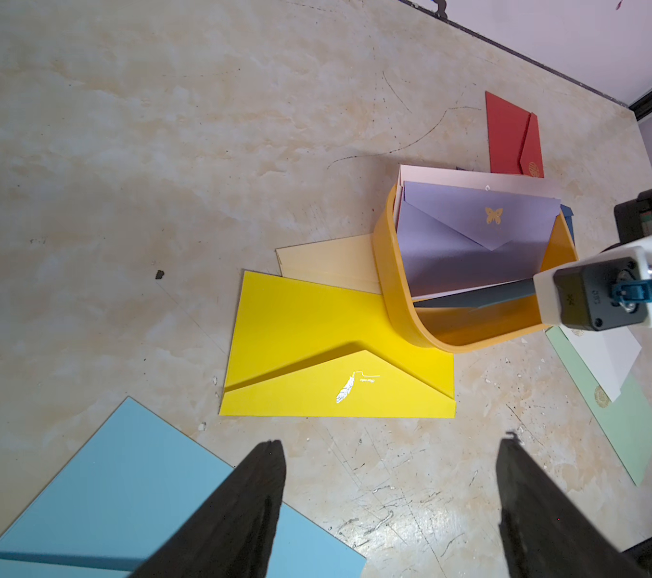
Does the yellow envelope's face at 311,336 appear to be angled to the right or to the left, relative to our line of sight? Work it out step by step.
Normal (right, down, forward): x=0.27, y=-0.26, z=-0.93
Result: to the right
